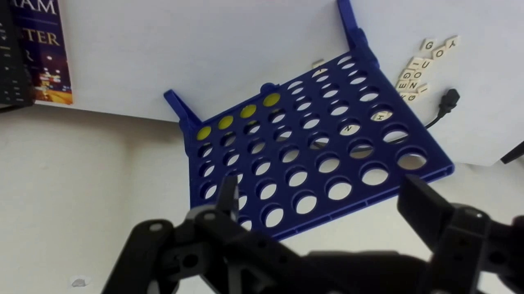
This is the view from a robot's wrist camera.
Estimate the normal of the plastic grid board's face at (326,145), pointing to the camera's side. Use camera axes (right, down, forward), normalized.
(-0.42, -0.53, -0.74)

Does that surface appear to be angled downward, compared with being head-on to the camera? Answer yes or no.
no

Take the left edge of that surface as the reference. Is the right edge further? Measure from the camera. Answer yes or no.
no

